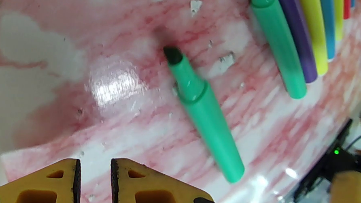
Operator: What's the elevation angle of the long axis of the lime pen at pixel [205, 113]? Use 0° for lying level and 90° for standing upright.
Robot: 4 deg
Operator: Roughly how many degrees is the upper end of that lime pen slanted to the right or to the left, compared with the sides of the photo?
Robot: left by 28 deg
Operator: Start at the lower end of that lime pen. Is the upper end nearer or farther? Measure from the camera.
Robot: nearer
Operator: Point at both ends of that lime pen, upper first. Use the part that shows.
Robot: [166, 45] and [239, 180]
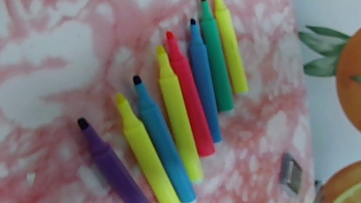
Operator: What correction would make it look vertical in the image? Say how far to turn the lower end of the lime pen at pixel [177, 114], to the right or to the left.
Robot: turn it left by 15 deg
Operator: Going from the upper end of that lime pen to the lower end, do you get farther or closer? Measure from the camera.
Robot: farther
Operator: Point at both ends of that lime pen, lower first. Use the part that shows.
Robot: [196, 182] and [159, 46]
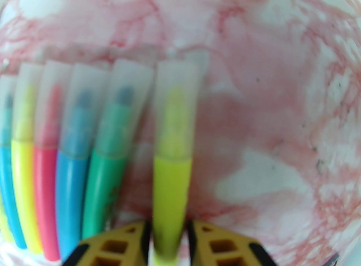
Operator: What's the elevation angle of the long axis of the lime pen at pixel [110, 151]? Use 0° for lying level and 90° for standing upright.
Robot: 10 deg
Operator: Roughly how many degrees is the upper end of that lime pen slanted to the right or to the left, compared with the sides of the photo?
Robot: right by 14 deg
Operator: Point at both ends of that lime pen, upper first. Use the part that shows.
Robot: [137, 62] and [93, 240]
